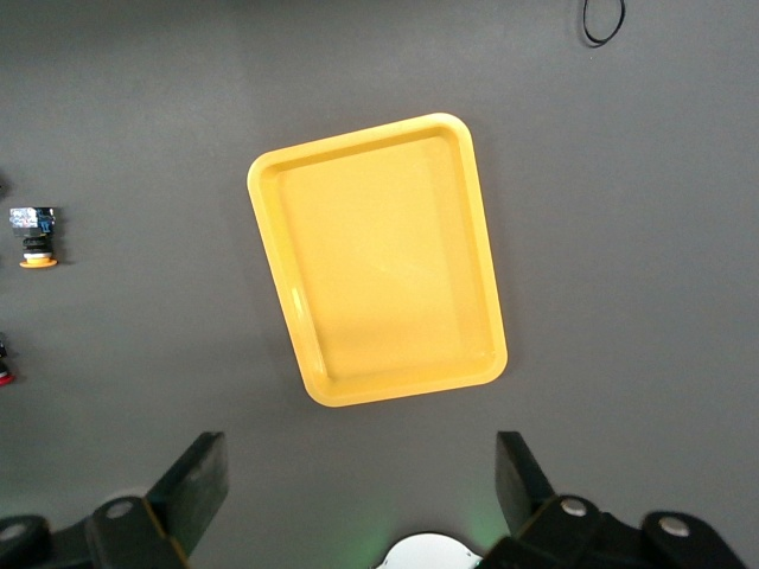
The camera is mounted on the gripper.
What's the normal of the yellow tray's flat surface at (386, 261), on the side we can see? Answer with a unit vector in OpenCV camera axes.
(-0.09, 0.27, -0.96)

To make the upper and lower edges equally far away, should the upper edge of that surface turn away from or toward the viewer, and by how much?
Turn it away from the viewer by 13°

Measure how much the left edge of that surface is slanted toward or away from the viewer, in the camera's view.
Away from the viewer by 4°

